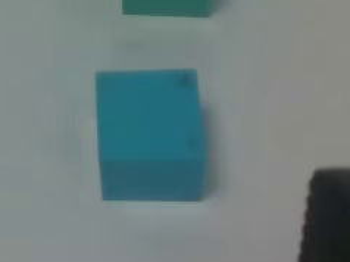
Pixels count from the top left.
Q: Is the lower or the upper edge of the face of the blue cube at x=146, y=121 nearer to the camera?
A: the lower edge
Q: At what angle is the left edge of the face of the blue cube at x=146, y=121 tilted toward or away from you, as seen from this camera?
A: toward me by 1°
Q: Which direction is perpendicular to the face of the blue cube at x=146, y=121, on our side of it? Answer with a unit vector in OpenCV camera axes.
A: (0.05, -0.42, -0.91)
